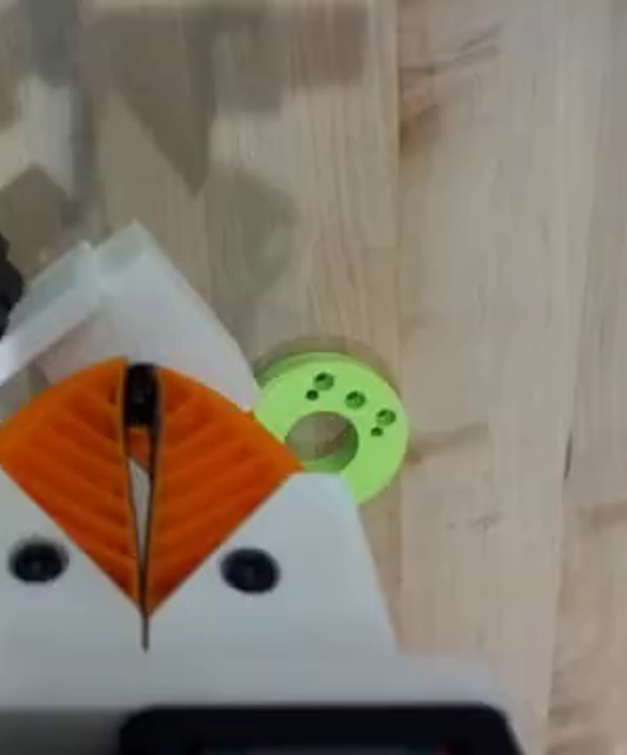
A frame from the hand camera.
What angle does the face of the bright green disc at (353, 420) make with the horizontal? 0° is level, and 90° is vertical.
2 deg
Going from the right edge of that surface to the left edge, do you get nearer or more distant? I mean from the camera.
Nearer
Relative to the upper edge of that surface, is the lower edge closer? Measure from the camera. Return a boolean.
False
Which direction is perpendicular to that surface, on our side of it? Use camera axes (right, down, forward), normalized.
x=0.26, y=0.41, z=-0.88
